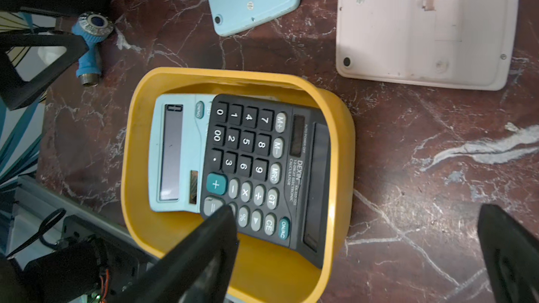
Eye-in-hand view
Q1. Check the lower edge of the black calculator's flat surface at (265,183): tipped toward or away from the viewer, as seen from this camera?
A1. Away

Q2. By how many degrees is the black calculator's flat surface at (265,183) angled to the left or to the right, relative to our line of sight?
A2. 35 degrees left

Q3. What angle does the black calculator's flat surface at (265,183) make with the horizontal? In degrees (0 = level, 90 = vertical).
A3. 7 degrees

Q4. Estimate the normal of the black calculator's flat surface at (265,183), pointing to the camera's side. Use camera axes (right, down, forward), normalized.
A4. (-0.55, 0.19, -0.81)

